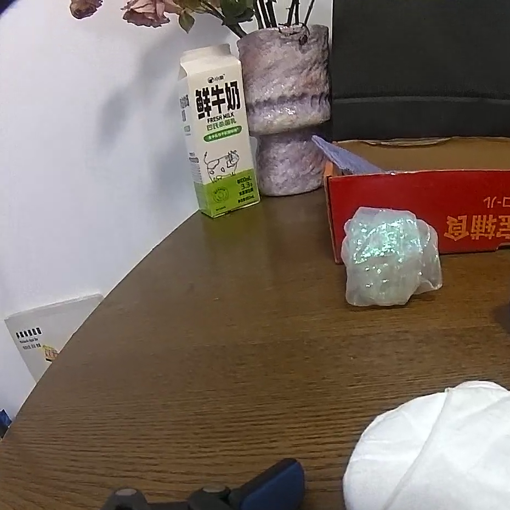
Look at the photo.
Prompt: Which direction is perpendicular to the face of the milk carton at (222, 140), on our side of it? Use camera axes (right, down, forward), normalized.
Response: [0.36, 0.24, -0.90]

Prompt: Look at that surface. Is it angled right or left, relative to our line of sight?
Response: Right

